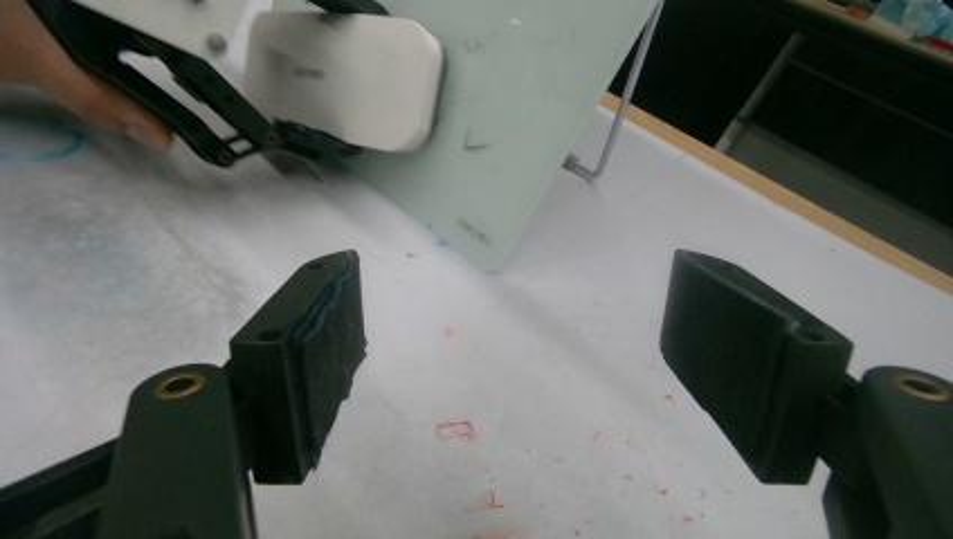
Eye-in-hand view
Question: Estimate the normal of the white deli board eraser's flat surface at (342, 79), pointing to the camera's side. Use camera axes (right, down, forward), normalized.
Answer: x=-0.45, y=0.11, z=-0.89

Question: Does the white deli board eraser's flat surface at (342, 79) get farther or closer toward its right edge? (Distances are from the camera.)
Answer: closer

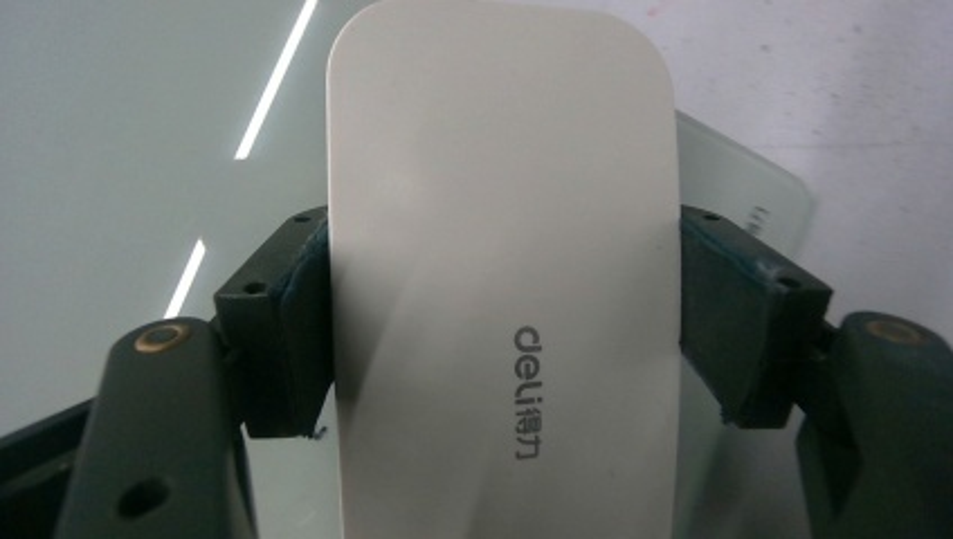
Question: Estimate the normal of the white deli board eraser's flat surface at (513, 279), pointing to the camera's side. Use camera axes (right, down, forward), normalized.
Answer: x=0.09, y=0.07, z=-0.99

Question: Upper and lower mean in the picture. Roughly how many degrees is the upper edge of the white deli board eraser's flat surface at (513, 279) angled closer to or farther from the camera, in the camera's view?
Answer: 5 degrees closer to the camera

